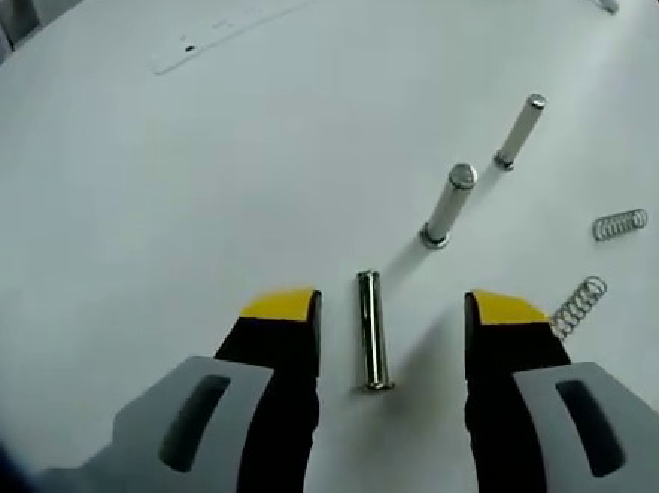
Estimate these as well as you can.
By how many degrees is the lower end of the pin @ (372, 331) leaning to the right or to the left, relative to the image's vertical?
5° right.
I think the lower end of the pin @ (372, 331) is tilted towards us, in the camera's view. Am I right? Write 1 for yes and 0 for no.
1
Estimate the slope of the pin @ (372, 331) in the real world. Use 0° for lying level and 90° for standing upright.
5°.
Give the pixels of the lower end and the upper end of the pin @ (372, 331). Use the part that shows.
(378, 391) and (367, 270)
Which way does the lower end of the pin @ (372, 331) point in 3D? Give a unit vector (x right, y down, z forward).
(-0.02, 0.88, -0.47)
